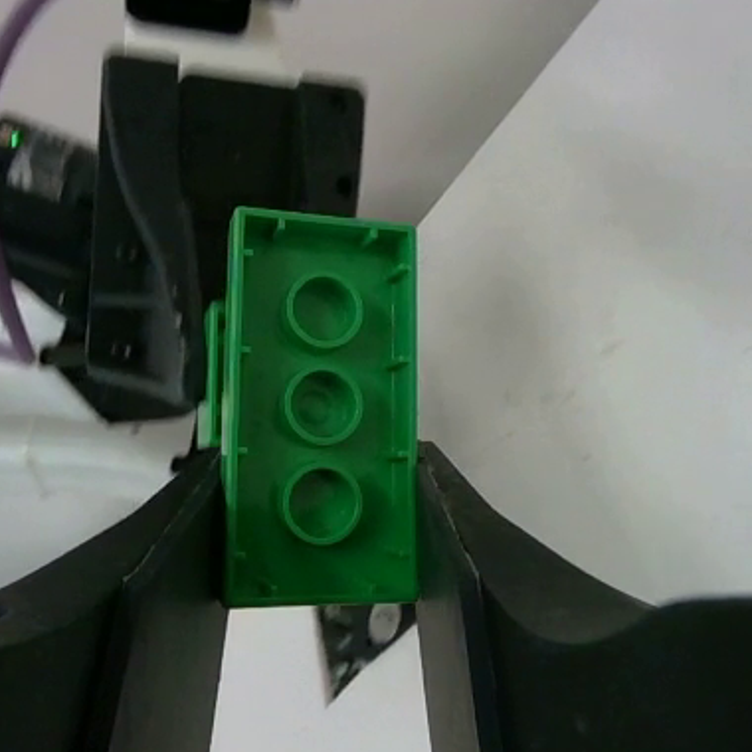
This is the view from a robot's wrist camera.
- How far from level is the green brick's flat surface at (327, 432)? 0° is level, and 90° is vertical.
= 69°
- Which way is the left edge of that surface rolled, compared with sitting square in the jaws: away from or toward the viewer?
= toward the viewer
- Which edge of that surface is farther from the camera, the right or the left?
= the right edge
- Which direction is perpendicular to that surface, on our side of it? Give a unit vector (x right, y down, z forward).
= x=0.22, y=-0.19, z=-0.96
